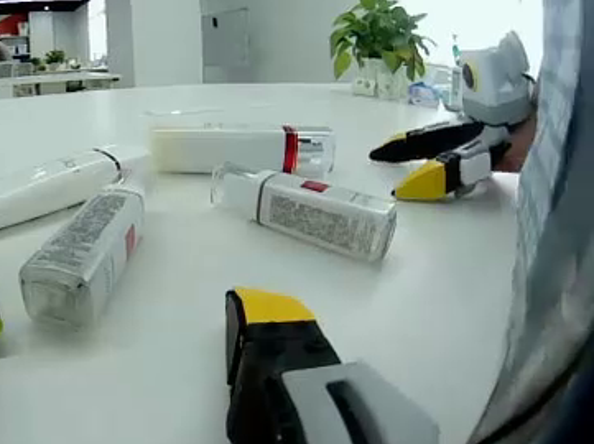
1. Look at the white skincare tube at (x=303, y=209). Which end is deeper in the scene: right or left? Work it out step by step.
Ends: left (x=212, y=180); right (x=391, y=237)
Axis, right to left (right, down, forward): (-0.87, -0.30, 0.39)
Result: left
